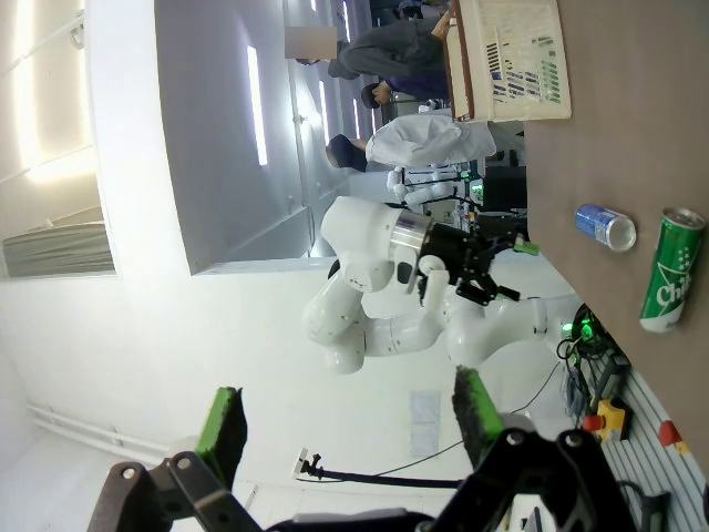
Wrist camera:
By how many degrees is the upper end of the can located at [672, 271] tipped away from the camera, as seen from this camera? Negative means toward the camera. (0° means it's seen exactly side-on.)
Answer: -21
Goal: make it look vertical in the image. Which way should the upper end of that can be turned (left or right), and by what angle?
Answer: turn it 13 deg left
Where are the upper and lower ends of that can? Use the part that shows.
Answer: [683, 208] and [655, 333]
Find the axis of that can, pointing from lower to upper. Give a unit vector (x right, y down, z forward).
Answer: [-0.09, -0.91, -0.40]
